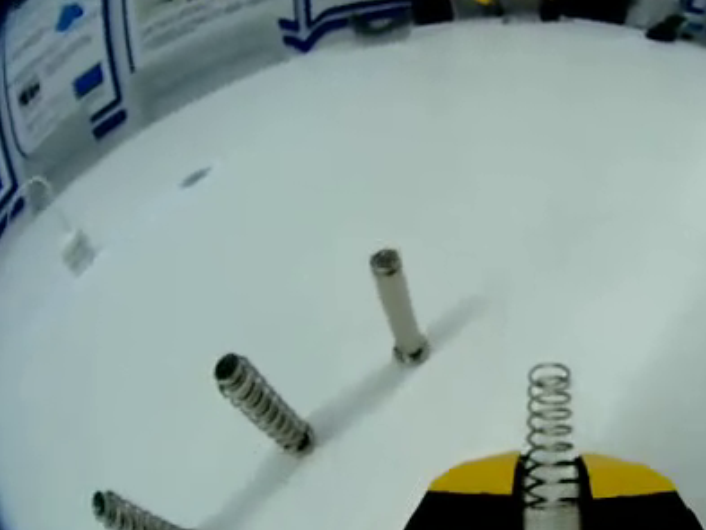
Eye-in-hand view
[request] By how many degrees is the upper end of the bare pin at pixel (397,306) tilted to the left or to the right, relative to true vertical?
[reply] Left by 1°.
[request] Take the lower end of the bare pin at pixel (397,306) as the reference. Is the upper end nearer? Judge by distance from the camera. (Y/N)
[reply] Y
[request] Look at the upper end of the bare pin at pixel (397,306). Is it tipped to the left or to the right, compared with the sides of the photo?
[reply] Left.
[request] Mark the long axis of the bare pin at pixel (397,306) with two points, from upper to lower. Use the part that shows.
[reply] (381,249) and (416,363)
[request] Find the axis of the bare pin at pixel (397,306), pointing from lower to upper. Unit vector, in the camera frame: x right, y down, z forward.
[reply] [-0.26, -0.72, -0.64]
